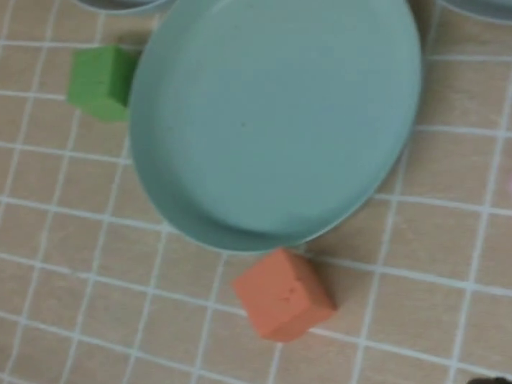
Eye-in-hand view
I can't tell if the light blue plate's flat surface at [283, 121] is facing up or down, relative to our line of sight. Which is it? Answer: Up.
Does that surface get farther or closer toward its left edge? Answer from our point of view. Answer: Farther.
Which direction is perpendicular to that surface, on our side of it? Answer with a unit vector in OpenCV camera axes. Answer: (-0.49, -0.26, -0.83)
